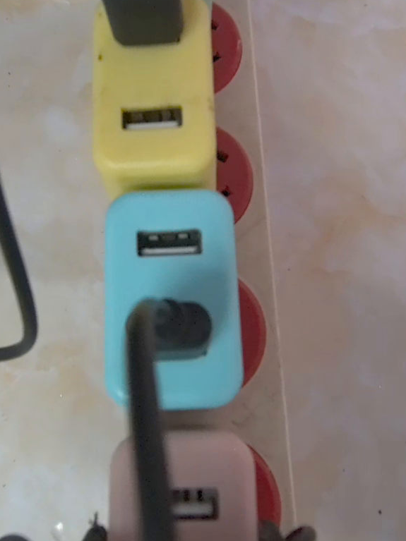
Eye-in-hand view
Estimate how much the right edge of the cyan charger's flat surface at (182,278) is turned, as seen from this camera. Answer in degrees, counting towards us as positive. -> 0
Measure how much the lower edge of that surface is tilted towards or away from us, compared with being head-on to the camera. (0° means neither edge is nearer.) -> Towards by 15 degrees
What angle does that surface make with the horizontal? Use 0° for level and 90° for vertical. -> 1 degree
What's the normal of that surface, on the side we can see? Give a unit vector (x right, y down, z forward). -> (0.05, -0.27, -0.96)
